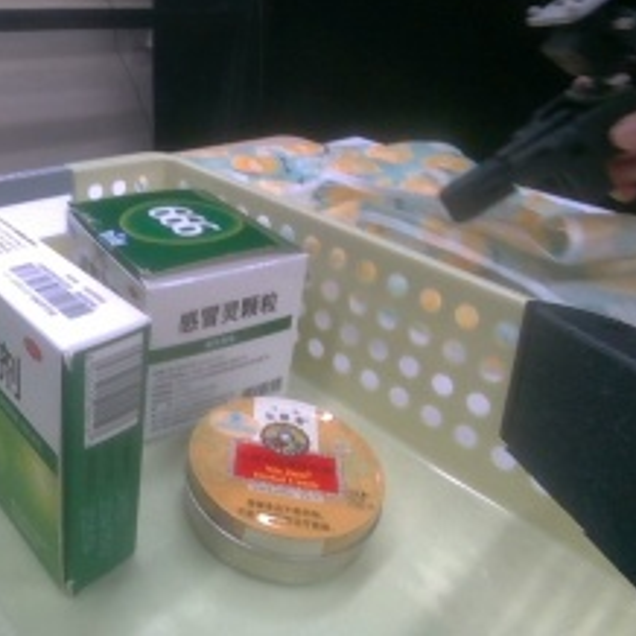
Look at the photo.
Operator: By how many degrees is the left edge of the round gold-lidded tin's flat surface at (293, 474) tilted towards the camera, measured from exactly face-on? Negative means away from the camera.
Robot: 14
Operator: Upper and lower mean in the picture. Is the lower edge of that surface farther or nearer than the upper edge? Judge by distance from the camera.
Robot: nearer
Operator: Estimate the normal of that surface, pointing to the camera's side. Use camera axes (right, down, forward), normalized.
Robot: [0.18, -0.82, -0.54]
